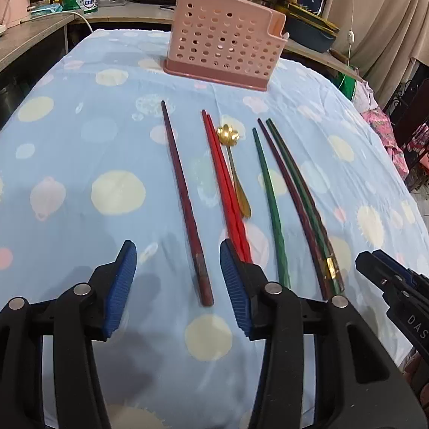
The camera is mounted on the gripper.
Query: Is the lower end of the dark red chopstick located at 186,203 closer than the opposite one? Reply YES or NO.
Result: YES
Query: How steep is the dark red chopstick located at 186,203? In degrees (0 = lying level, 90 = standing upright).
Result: 1 degree
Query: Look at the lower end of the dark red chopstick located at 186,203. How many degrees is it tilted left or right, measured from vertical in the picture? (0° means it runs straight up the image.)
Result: right by 13 degrees
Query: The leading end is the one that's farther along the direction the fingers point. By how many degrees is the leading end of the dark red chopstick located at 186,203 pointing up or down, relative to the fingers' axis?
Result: up by 38 degrees
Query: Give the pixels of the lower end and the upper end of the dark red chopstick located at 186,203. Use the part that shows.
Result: 209,306 and 162,100
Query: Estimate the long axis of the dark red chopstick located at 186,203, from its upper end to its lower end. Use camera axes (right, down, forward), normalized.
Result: [0.25, 0.86, -0.44]
